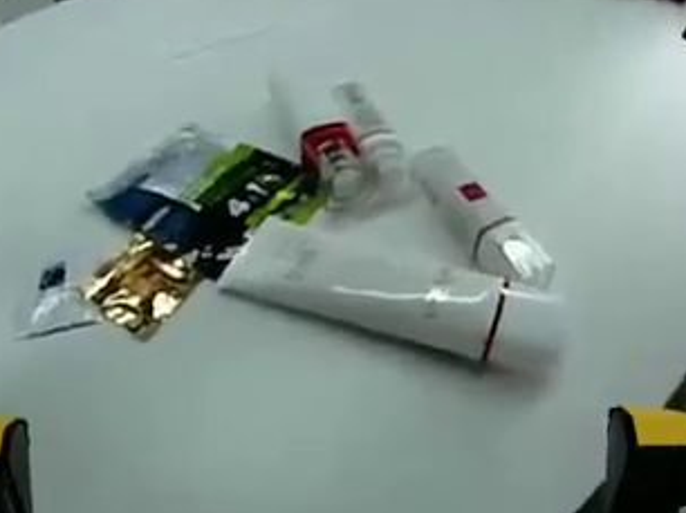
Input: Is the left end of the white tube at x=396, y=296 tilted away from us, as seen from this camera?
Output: yes
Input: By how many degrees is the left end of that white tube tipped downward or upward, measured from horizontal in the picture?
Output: up by 15°
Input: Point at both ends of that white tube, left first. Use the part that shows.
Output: x=228, y=248 and x=565, y=337
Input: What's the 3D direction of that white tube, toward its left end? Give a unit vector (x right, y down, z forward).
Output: x=-0.89, y=-0.23, z=0.40
